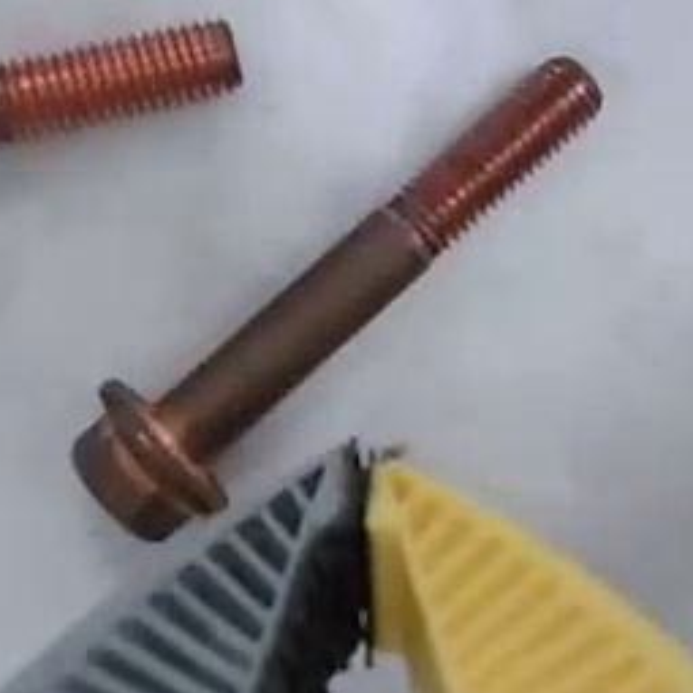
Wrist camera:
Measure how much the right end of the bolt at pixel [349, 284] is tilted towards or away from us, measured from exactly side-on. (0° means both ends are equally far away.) 3° away.
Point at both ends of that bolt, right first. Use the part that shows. [586, 70] and [103, 506]
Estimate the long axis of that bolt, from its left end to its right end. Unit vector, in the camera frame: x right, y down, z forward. x=0.74, y=-0.67, z=0.02
